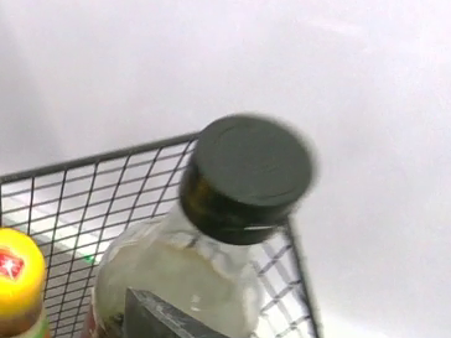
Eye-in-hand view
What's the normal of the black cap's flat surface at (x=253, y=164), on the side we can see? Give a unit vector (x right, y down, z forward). (0.25, -0.59, -0.77)
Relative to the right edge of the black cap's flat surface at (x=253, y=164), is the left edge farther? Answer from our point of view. no
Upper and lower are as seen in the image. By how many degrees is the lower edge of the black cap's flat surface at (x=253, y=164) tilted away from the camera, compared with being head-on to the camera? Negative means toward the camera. -38
